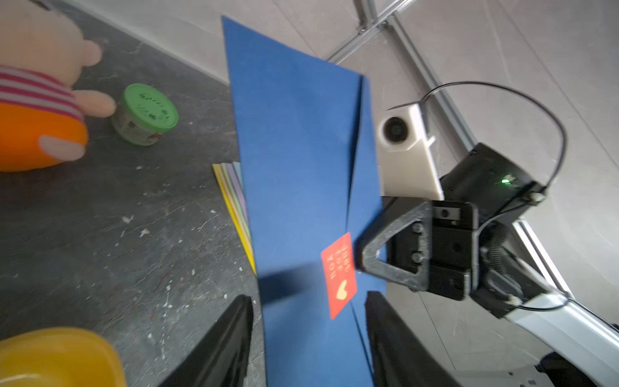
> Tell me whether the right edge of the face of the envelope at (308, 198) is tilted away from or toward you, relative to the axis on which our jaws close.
Away
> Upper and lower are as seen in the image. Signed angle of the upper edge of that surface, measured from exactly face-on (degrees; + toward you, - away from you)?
0
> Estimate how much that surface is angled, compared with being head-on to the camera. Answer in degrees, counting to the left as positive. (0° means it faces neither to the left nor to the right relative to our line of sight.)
-43
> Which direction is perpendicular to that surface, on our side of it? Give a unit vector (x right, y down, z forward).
(0.69, -0.01, -0.73)
